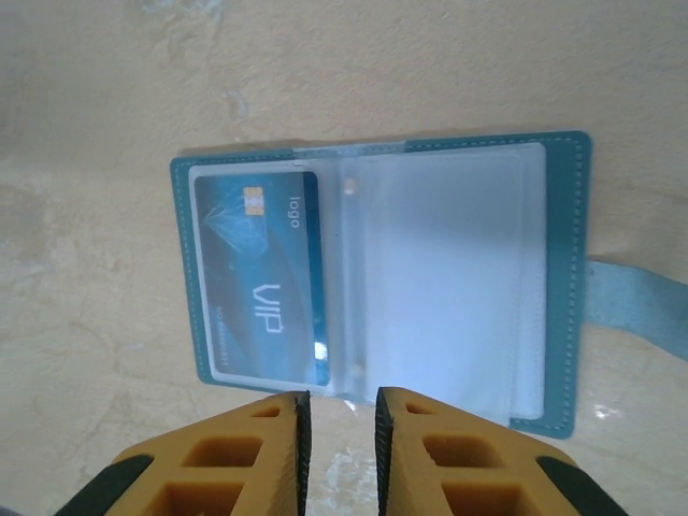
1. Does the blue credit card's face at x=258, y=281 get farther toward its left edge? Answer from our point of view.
Yes
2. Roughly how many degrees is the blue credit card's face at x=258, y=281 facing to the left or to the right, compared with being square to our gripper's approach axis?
19° to the left
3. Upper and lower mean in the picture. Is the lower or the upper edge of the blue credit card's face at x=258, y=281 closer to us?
The upper edge
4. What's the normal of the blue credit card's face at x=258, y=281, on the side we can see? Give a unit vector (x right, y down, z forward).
[-0.33, 0.21, -0.92]
